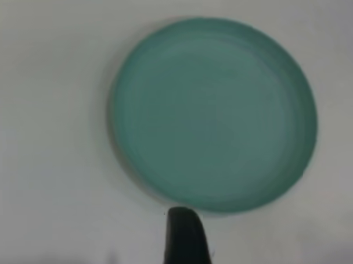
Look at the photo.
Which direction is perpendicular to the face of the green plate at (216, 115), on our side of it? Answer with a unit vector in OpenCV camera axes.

[0.20, -0.29, -0.93]

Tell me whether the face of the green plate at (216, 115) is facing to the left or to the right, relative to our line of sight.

To the right

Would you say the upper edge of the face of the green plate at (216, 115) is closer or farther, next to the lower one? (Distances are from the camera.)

Farther

